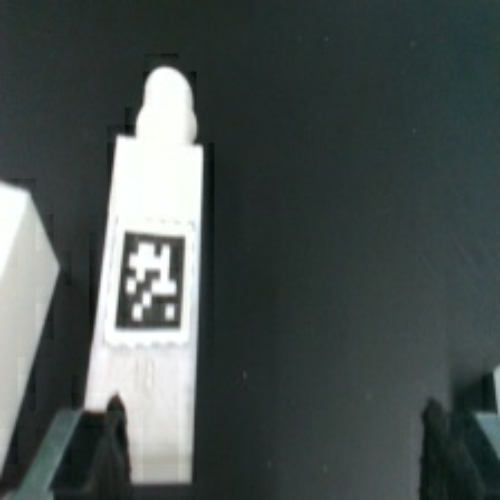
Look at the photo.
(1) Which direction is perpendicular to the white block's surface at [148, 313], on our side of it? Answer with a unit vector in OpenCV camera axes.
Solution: x=0.13, y=-0.51, z=-0.85
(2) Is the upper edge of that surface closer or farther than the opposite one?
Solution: farther
